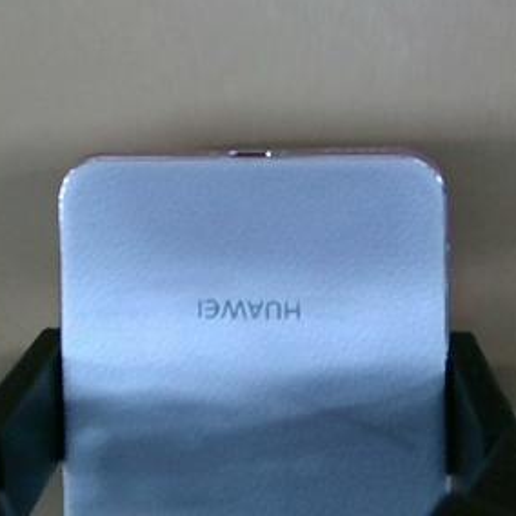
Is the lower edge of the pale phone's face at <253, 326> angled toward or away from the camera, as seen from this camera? Away from the camera
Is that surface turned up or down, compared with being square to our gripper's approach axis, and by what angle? 6° up
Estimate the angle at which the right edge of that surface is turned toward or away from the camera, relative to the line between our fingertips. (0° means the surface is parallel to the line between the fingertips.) 2° toward the camera
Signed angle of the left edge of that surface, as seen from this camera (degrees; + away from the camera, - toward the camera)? 6
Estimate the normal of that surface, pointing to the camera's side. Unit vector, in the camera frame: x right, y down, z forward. (-0.10, 0.21, -0.97)
